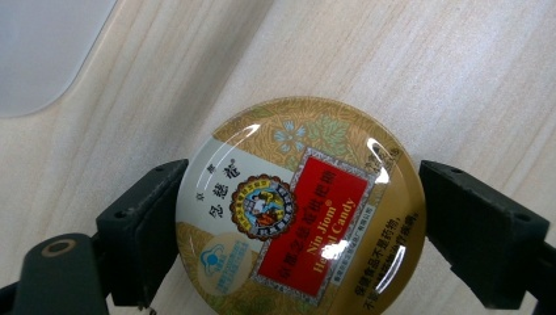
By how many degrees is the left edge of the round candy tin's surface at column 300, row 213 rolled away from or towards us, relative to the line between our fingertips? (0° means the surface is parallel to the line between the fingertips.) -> 0 degrees
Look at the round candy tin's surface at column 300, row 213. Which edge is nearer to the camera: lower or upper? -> The upper edge
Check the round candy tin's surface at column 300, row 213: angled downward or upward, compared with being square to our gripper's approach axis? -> Upward
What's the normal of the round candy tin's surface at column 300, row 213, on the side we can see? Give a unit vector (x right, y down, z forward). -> x=0.01, y=0.09, z=-1.00
